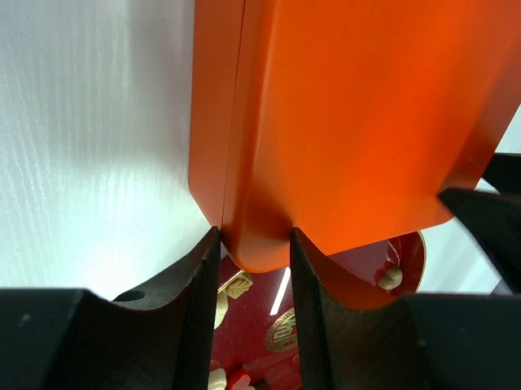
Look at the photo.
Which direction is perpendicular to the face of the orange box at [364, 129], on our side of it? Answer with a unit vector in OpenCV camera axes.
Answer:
x=0.47, y=0.51, z=-0.72
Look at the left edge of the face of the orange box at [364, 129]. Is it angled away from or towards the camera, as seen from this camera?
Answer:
towards the camera
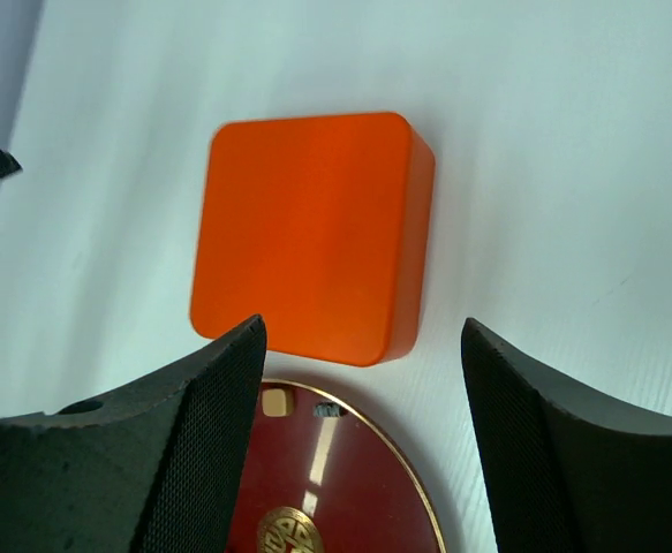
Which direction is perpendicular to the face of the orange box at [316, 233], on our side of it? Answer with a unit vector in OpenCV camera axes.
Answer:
x=-0.45, y=-0.08, z=-0.89
